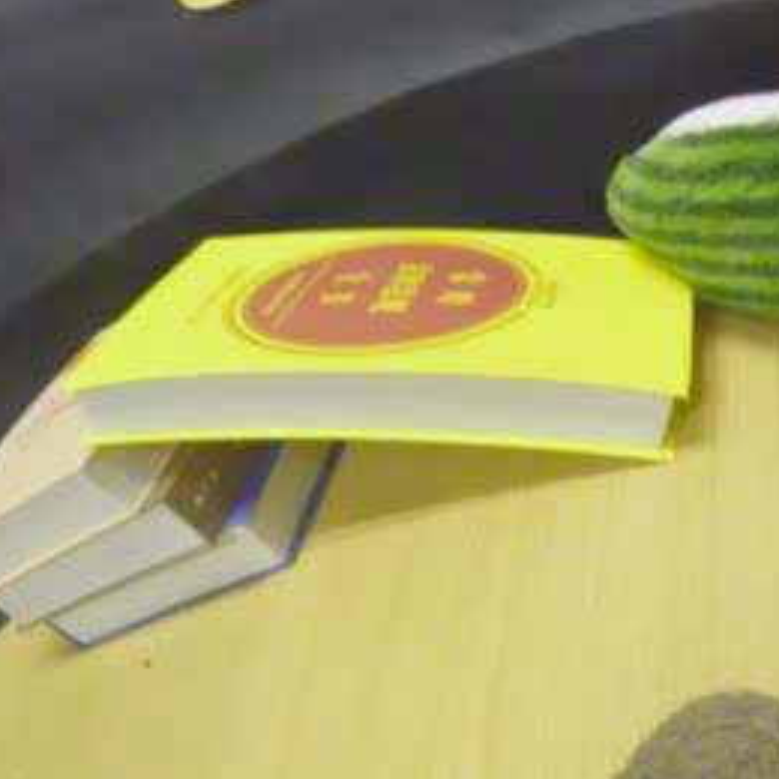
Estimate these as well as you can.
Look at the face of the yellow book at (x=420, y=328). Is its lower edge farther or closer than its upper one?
closer
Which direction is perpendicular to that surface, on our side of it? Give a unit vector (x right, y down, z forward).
(-0.05, -0.83, -0.56)
